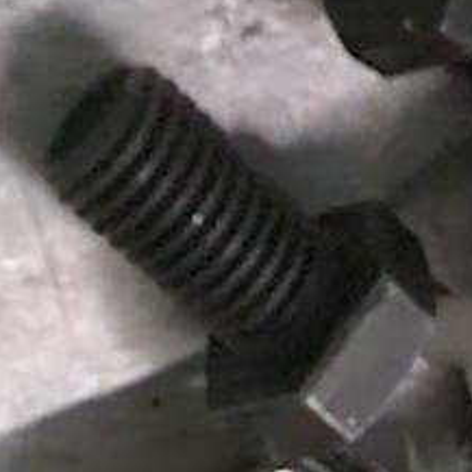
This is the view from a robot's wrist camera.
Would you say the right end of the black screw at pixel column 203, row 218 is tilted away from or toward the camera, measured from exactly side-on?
away
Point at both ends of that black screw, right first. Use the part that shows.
column 325, row 332 and column 79, row 103
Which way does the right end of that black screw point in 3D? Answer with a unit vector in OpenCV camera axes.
x=0.69, y=0.60, z=0.41
